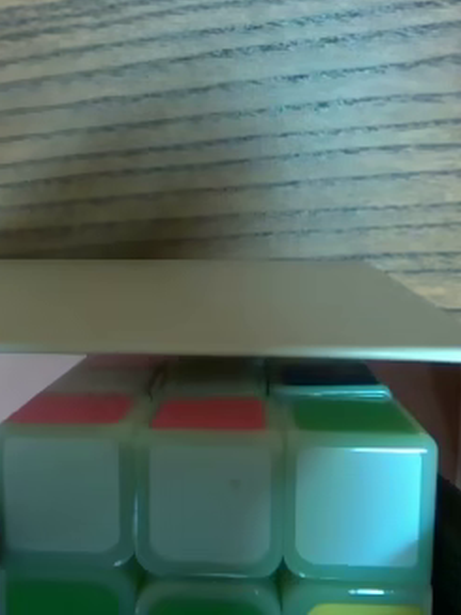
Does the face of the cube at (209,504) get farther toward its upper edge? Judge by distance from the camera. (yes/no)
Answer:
No
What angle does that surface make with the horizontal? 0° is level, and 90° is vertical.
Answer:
6 deg
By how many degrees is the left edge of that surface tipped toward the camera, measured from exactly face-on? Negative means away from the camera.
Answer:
-3
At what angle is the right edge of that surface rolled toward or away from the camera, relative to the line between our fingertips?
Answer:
3 deg toward the camera
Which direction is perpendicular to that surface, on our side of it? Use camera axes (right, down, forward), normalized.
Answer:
(-0.01, 0.10, -0.99)
